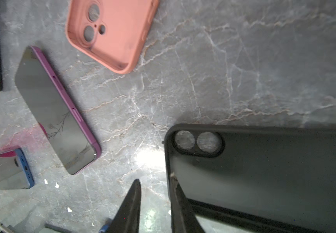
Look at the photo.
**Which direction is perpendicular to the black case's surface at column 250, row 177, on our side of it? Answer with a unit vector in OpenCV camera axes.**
(-0.30, 0.24, -0.93)

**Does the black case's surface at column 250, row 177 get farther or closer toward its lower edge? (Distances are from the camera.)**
farther

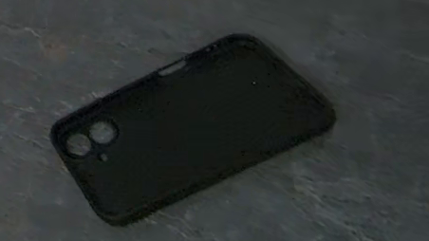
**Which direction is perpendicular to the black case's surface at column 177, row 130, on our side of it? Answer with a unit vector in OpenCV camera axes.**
(-0.24, -0.54, -0.80)

